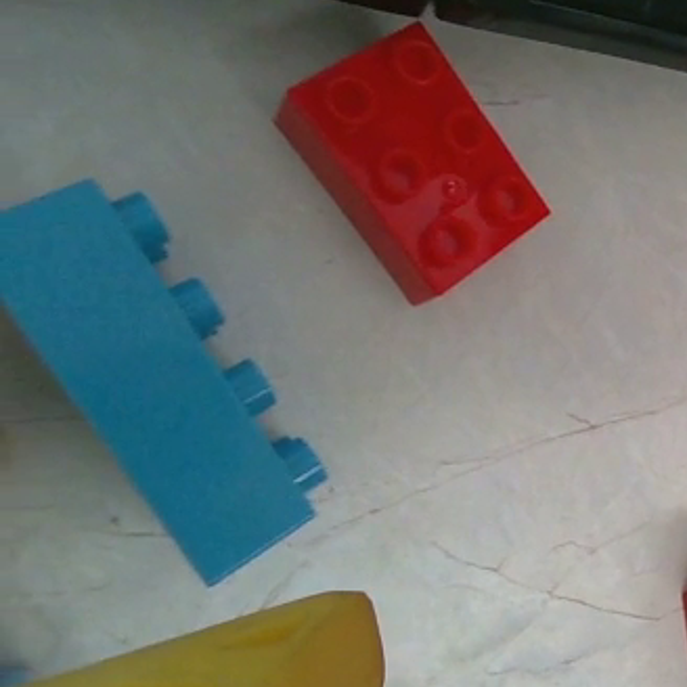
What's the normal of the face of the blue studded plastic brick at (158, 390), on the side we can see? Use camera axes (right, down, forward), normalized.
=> [0.19, -0.08, -0.98]
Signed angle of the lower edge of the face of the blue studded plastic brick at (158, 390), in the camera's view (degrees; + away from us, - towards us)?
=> -2
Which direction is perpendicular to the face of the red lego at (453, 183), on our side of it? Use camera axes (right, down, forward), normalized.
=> [0.18, -0.02, -0.98]
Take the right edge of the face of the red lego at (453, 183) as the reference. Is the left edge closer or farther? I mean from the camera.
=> closer
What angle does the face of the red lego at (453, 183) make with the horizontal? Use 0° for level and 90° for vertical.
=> 3 deg
